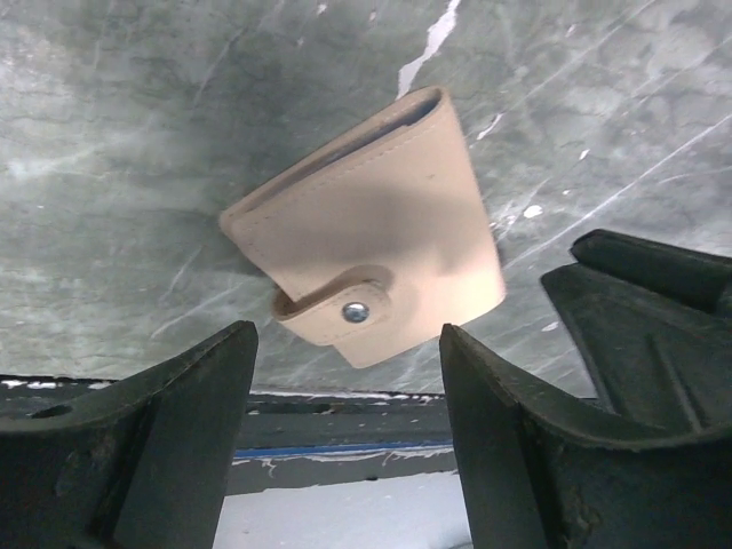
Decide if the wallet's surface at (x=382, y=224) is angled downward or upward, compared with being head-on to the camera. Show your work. Normal (right, down, forward): x=0.26, y=0.68, z=-0.68
Result: down
